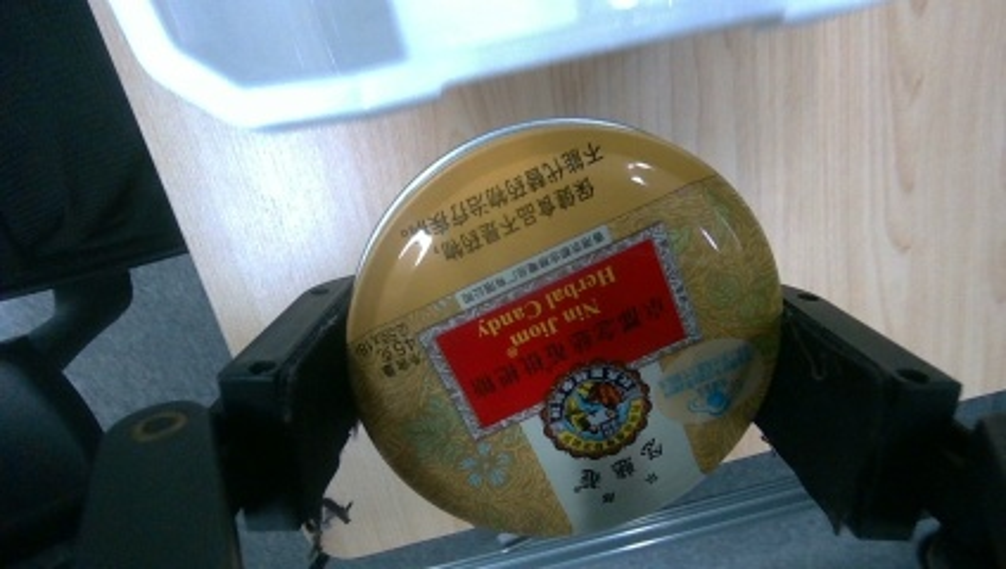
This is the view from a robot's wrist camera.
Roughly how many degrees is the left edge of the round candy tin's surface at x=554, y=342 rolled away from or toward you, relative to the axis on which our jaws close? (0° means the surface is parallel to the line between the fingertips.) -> toward by 2°
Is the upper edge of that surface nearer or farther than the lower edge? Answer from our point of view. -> nearer
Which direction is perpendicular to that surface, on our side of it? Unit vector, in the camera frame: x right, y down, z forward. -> [0.04, 0.26, -0.97]
